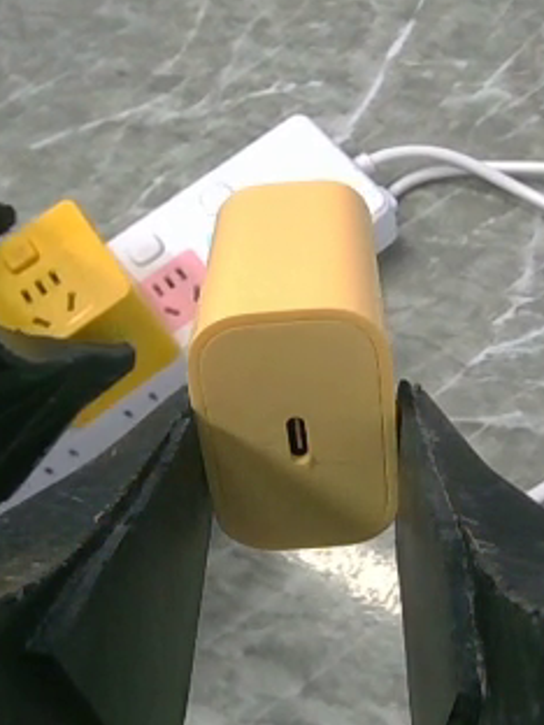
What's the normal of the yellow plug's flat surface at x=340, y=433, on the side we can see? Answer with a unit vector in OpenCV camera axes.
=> x=-0.01, y=0.54, z=-0.84
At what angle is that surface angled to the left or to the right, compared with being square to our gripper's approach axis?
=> 4° to the right
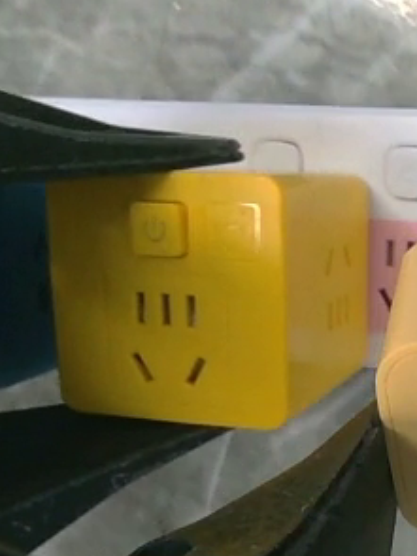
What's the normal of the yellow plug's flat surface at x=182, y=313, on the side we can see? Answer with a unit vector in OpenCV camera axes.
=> x=-0.48, y=0.15, z=-0.87
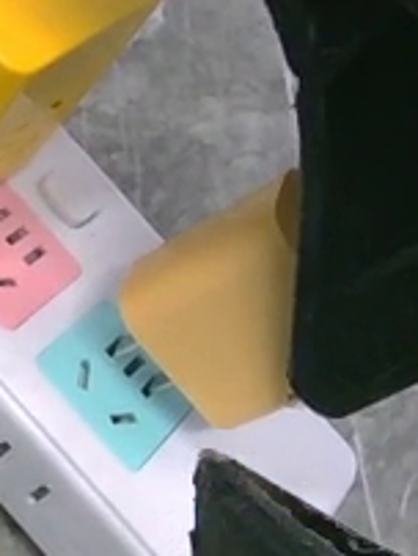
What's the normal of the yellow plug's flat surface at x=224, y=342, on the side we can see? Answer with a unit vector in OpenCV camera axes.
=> x=-0.35, y=0.44, z=-0.82
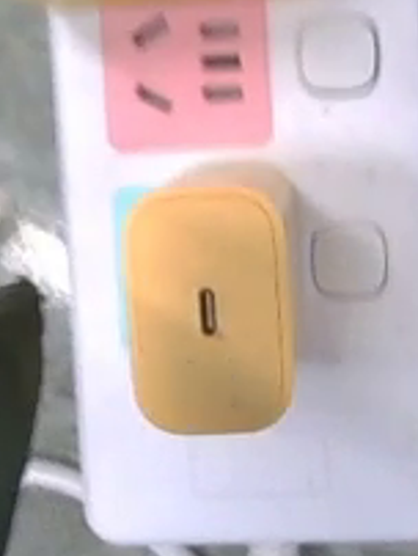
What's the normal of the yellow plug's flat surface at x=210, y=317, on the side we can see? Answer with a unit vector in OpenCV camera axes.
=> x=-0.16, y=0.18, z=-0.97
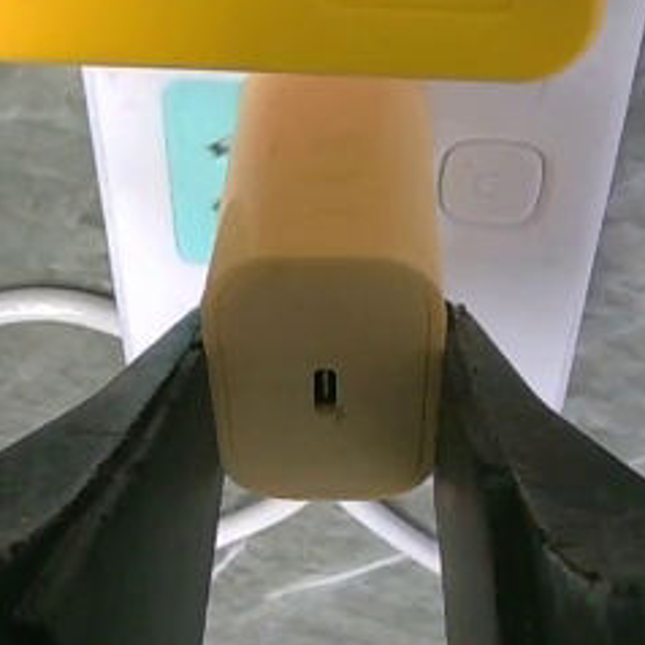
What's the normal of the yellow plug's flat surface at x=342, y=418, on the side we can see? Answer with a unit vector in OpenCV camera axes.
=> x=-0.02, y=0.68, z=-0.73
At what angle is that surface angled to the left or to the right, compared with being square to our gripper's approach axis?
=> 2° to the right
